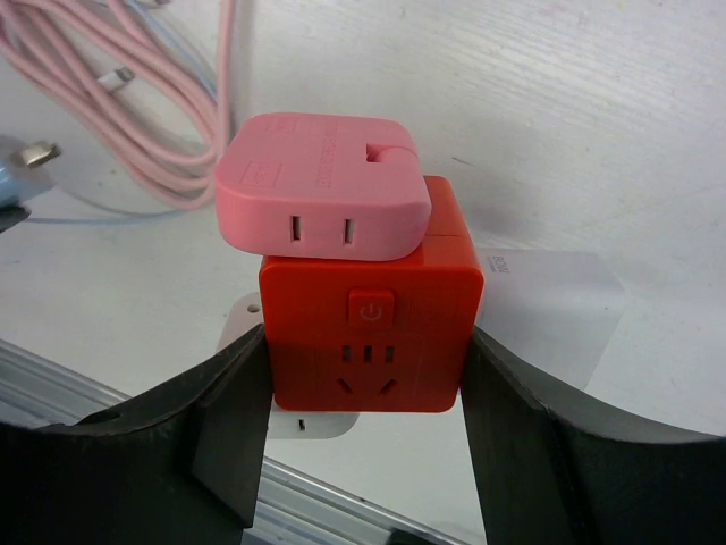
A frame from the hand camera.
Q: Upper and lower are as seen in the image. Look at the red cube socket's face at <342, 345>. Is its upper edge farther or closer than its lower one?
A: Closer
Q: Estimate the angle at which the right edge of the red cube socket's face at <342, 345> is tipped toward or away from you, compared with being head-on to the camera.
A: Toward by 2°
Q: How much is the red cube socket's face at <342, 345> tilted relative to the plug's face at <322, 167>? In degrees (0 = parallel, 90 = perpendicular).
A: 84°
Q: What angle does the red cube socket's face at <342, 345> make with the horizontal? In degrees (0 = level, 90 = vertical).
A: 18°
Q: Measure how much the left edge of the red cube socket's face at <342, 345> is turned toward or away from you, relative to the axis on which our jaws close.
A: Toward by 1°
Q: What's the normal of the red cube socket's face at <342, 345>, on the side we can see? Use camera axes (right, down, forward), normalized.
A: [0.01, 0.55, -0.83]
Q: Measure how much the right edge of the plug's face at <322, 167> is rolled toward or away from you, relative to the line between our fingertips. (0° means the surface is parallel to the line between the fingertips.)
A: Away by 5°
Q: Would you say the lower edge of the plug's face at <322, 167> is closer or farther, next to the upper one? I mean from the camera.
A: Closer
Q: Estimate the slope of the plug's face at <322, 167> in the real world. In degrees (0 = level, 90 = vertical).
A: 73°
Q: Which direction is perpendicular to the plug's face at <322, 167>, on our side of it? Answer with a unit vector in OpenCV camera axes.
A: [0.07, -0.77, -0.64]
